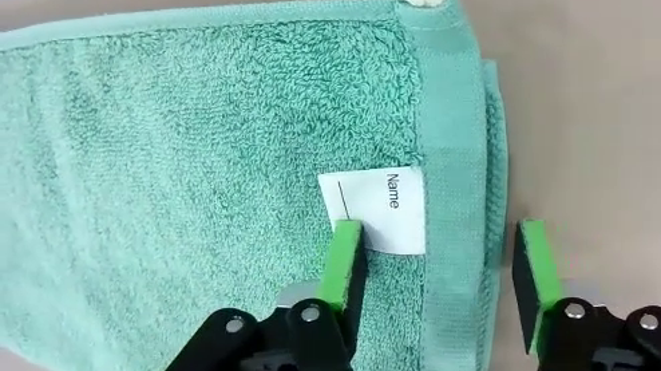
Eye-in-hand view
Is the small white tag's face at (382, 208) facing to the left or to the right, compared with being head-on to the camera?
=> left
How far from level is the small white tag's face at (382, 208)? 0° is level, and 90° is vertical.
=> 2°
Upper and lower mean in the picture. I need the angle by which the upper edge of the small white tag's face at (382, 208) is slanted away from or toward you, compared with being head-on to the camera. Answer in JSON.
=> {"direction": "toward", "degrees": 26}
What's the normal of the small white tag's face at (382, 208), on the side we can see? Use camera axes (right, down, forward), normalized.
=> (-0.28, 0.39, -0.88)
